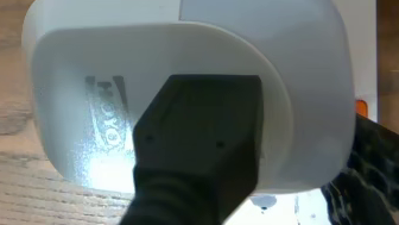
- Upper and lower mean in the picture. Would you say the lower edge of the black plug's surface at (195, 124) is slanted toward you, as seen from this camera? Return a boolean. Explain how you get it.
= Normal (right, down, forward): (-0.04, -0.90, -0.44)
Result: true
